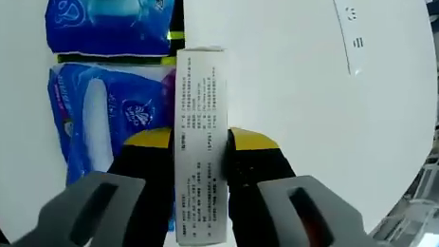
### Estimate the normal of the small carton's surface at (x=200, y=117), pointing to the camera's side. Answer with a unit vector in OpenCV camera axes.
x=0.12, y=0.12, z=-0.99

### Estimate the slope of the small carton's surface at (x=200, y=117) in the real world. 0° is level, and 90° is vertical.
10°

